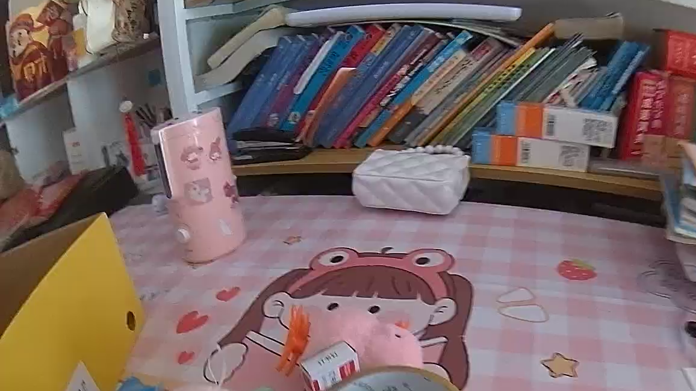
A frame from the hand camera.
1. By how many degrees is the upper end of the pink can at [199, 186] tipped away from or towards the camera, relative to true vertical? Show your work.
Ends: upper [186, 114]; lower [216, 258]
Axis, lower to upper (right, down, forward): x=-0.10, y=-0.94, z=-0.32
Up: x=-0.13, y=-0.93, z=-0.35
Result: 1 degree away
